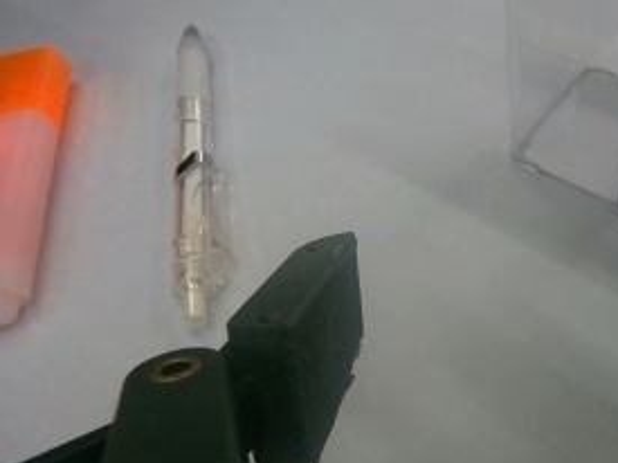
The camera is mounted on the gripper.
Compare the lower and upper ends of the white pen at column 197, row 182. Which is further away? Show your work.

Ends: lower column 201, row 326; upper column 193, row 26
Axis, upper to lower (right, down, forward): (0.12, 0.77, -0.63)
Result: the upper end

